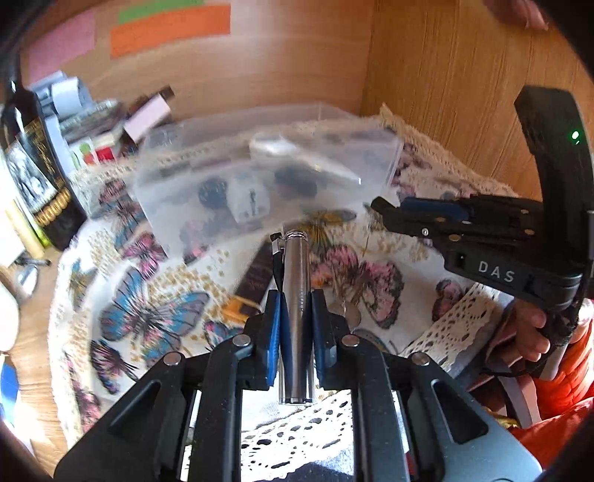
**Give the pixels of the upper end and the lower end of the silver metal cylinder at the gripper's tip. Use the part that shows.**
(295, 230) and (298, 403)

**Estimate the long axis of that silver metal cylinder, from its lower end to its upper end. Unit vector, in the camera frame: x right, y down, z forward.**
(-0.01, -0.72, 0.69)

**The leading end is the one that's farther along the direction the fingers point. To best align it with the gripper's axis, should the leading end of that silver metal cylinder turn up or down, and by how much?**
turn it down by 31 degrees

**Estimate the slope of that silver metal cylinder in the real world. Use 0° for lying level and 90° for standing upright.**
1 degree

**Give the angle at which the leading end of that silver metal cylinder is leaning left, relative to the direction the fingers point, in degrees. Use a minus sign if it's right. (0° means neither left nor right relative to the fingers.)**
1

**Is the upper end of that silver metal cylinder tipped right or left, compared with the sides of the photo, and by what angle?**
left by 1 degree

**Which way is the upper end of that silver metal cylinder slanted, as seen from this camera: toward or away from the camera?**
away

